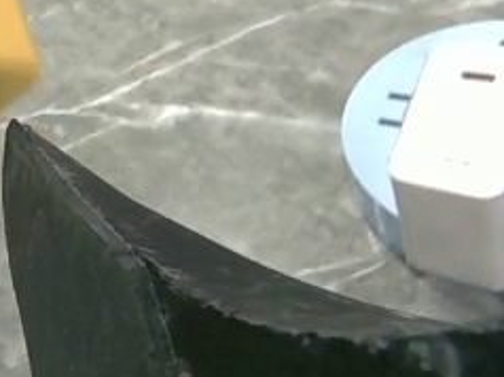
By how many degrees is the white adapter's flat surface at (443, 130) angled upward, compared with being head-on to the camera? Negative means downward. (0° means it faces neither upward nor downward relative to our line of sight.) 36
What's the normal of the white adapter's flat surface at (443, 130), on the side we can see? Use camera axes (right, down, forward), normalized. x=-0.20, y=-0.53, z=-0.82
